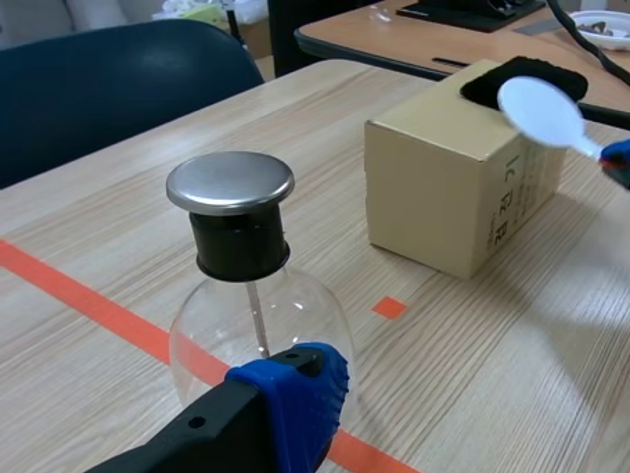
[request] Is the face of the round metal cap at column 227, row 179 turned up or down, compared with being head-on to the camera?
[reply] Up
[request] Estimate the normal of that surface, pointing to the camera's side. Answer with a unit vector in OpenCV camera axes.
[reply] x=-0.05, y=-0.83, z=-0.56
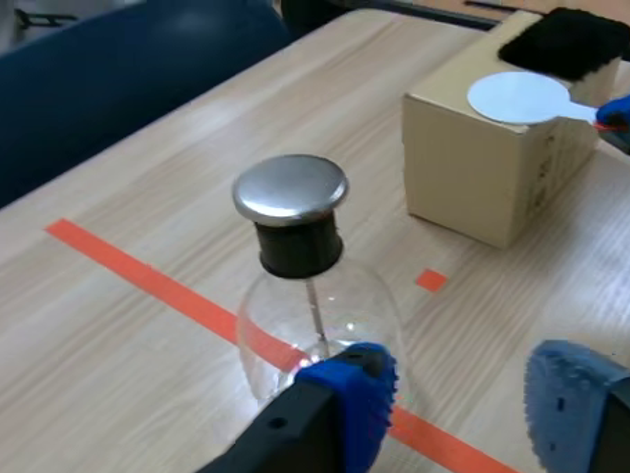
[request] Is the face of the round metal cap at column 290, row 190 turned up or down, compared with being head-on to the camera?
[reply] Up
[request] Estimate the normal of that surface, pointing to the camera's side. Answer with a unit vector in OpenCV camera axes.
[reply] x=-0.12, y=-0.76, z=-0.64
